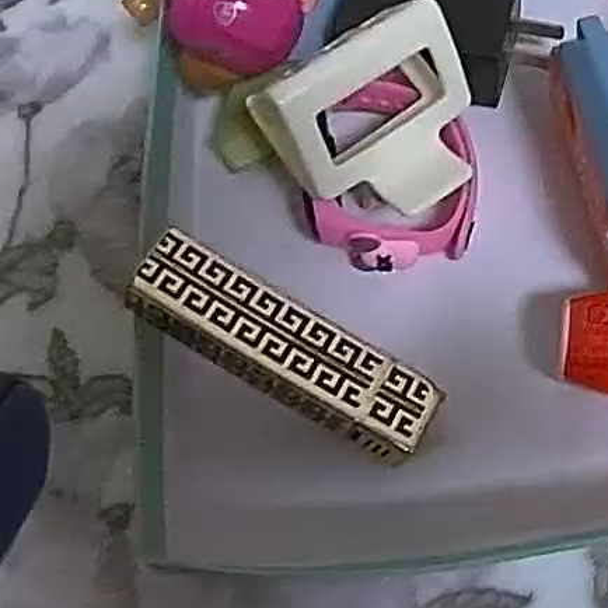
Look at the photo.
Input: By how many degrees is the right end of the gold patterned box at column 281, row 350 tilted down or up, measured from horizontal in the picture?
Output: Down by 31 degrees.
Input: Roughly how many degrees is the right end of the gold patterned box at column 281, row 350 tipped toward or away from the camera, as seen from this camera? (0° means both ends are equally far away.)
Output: Toward by 3 degrees.
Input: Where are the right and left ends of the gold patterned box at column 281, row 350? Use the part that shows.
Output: column 425, row 434 and column 141, row 261
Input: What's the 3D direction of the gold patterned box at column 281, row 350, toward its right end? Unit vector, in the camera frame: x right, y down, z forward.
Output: [0.85, 0.52, -0.05]
